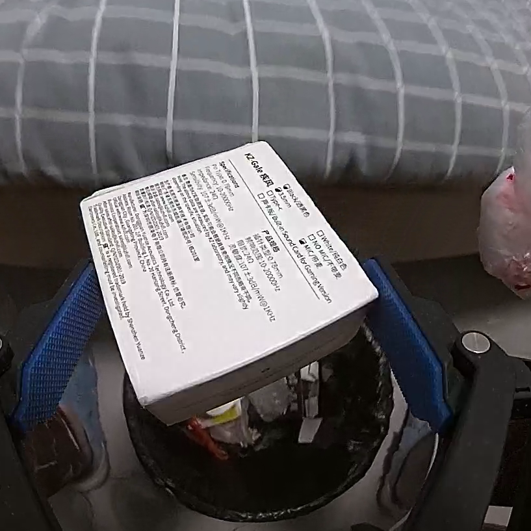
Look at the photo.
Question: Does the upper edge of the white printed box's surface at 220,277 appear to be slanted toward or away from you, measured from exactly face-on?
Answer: away from me

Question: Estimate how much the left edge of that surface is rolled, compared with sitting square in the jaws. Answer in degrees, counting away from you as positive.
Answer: 2

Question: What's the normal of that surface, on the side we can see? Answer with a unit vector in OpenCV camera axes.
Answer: x=0.04, y=-0.49, z=-0.87

